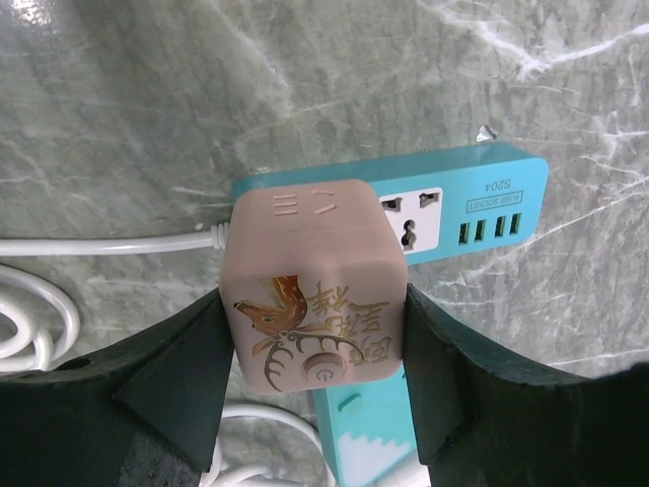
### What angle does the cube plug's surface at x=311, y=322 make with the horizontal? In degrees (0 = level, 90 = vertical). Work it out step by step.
Normal (right, down, forward): x=0.10, y=0.50, z=-0.86
Up: x=0.26, y=0.46, z=-0.85
Result: 10°.

